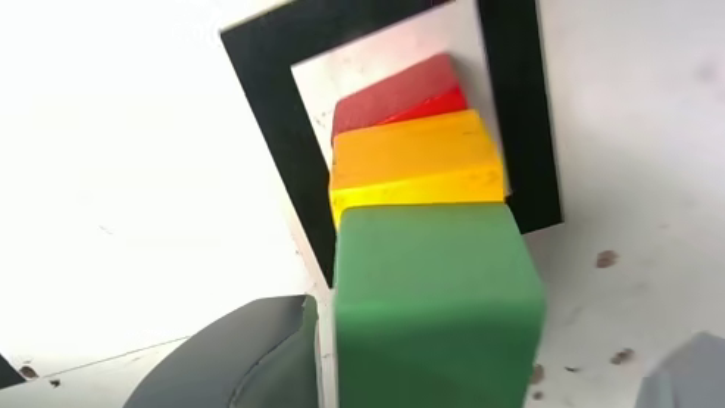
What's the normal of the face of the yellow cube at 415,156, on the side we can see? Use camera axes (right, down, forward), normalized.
[-0.17, -0.88, -0.45]
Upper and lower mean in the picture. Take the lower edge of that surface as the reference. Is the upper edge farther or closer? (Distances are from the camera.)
farther
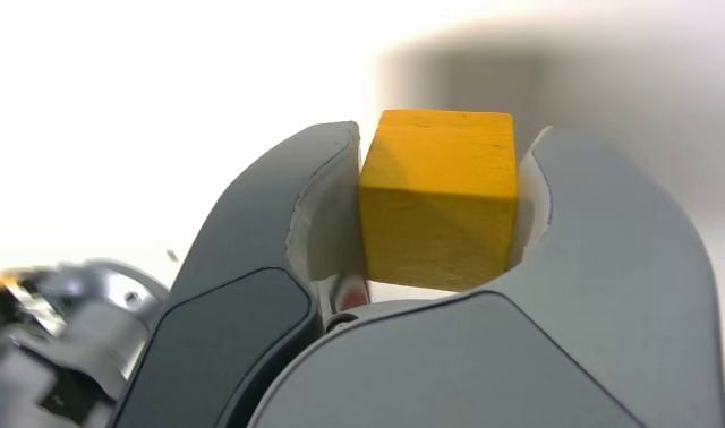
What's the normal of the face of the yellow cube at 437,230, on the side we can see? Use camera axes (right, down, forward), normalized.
[-0.22, 0.66, -0.72]
